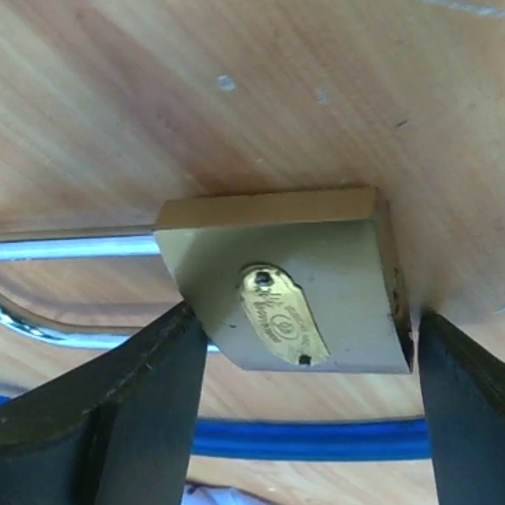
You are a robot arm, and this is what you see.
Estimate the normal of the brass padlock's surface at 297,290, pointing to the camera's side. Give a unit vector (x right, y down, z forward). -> [-0.23, 0.73, -0.65]
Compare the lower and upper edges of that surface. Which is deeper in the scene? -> Lower.
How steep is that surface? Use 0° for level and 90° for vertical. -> 5°.
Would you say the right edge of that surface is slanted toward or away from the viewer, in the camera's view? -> Toward.
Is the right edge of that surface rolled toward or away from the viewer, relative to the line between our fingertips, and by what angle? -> 8° toward.
